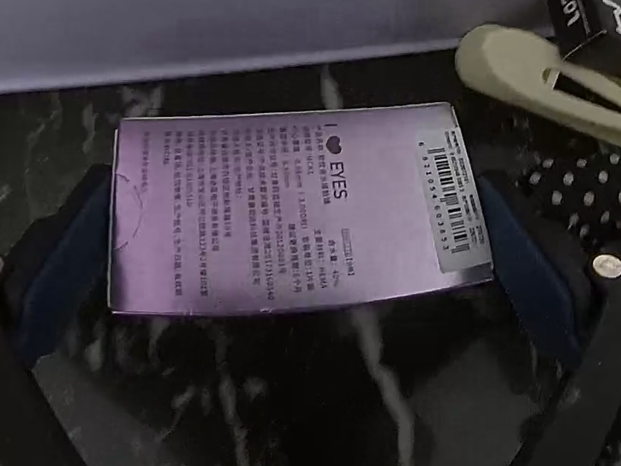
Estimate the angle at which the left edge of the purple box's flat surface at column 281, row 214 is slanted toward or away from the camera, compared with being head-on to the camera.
Toward the camera by 4°.
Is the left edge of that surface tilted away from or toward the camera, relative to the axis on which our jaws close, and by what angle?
Toward the camera by 4°.
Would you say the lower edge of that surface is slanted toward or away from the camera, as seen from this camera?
Toward the camera.
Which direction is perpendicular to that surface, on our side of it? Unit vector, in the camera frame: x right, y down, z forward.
[0.12, -0.11, -0.99]
